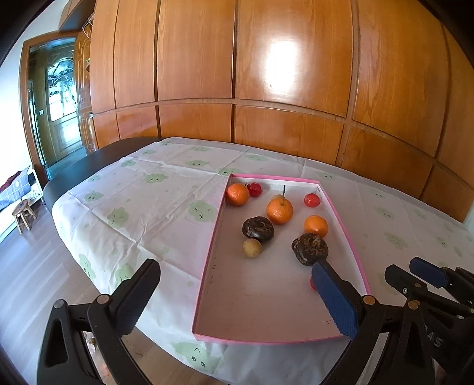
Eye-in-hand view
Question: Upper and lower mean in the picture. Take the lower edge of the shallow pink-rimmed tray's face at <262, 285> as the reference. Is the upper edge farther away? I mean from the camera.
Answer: Yep

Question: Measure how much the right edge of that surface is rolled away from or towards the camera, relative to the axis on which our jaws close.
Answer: Away by 1 degree

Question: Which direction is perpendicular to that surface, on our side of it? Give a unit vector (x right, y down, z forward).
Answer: [0.03, -0.84, -0.54]

